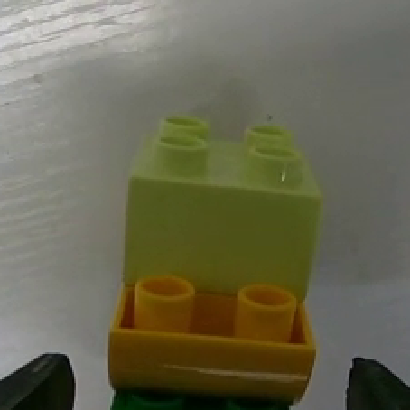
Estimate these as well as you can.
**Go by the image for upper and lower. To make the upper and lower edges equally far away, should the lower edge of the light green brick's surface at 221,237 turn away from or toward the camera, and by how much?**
turn it toward the camera by 16 deg

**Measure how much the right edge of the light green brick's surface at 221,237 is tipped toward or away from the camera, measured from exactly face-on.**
away from the camera by 2 deg

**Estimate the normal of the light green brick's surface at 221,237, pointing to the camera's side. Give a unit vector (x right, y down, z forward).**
x=0.01, y=0.23, z=-0.97

